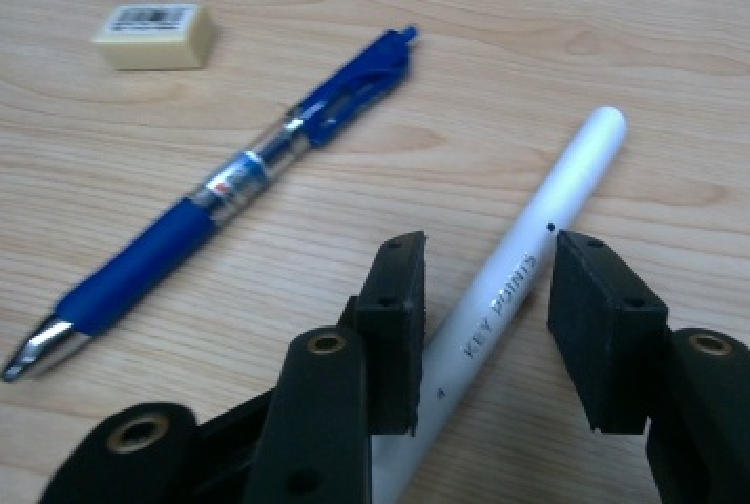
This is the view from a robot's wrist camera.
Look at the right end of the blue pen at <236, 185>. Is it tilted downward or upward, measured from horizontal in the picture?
Upward
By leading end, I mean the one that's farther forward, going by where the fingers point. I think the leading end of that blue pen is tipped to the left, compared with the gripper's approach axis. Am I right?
Nope
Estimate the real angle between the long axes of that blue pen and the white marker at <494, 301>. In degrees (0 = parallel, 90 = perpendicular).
5°
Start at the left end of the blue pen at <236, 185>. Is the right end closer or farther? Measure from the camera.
Farther
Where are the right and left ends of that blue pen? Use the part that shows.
<418, 35> and <4, 378>
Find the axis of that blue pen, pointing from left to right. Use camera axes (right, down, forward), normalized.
[0.64, -0.70, 0.31]
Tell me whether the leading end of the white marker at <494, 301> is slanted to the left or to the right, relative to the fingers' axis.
To the right
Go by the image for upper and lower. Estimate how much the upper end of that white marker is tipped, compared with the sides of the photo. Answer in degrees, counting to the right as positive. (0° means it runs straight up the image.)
31
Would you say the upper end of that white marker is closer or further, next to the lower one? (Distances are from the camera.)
Further
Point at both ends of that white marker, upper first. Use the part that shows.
<612, 107> and <372, 501>
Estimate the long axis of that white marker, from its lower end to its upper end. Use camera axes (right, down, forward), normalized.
[0.58, -0.75, 0.32]
